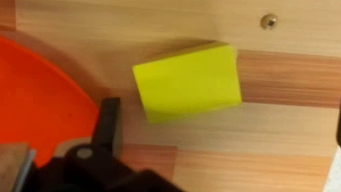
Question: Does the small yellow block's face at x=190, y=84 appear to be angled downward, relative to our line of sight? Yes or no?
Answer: Yes.

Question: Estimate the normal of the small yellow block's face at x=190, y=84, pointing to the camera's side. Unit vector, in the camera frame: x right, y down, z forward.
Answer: x=0.01, y=0.41, z=-0.91

